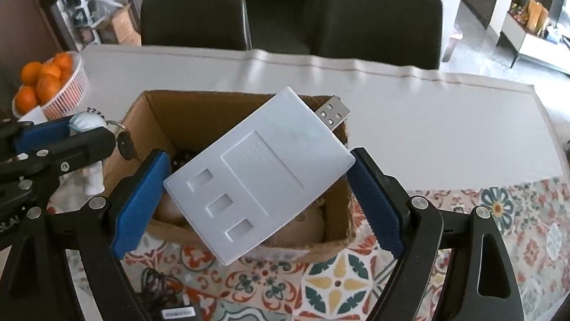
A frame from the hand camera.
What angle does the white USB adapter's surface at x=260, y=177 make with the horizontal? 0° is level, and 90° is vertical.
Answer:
24°
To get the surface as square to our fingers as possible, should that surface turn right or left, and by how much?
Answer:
Turn it right by 5°
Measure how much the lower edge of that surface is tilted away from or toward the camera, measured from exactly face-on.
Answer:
Toward by 3°
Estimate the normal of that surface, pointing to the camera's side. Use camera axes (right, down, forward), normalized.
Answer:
x=0.04, y=-0.11, z=-0.99
